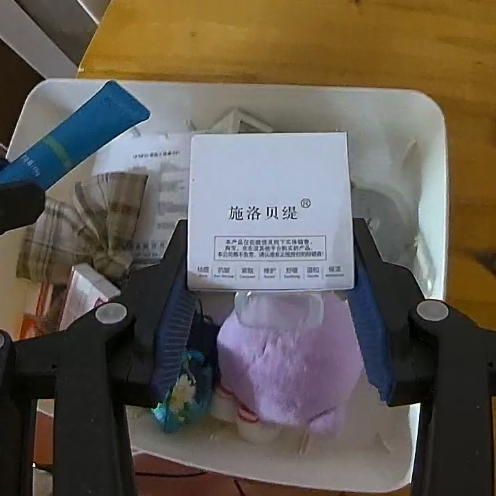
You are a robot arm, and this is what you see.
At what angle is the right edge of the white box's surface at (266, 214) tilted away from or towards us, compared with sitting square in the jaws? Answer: 2° towards.
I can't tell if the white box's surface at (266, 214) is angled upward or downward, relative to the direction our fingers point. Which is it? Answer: Up.
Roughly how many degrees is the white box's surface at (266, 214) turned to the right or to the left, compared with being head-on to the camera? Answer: 3° left.
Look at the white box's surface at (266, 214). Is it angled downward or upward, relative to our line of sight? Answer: Up.
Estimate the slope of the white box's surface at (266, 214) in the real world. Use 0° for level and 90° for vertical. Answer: 7°.
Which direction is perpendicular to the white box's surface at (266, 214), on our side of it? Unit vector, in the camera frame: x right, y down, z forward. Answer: (-0.09, -0.10, -0.99)
